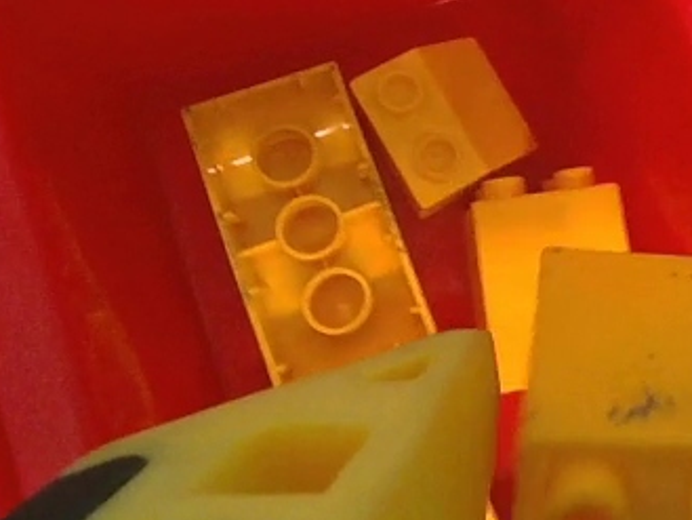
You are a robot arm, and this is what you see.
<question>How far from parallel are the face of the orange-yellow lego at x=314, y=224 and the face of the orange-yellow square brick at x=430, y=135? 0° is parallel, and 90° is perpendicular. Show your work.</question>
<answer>Normal (right, down, forward): [-0.03, -0.03, -1.00]
Other normal: [-0.13, 0.03, -0.99]
Result: 7°</answer>
